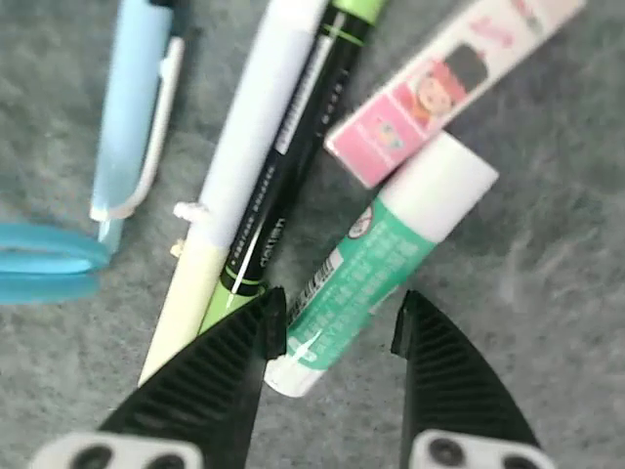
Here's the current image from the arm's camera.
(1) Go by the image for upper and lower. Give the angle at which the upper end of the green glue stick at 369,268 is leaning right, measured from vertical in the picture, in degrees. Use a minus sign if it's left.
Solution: 39
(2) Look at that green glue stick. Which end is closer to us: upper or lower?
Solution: Upper.
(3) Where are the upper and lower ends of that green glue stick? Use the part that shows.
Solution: 468,149 and 271,387
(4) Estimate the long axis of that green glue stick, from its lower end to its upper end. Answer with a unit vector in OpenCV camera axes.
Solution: [0.57, -0.76, -0.31]
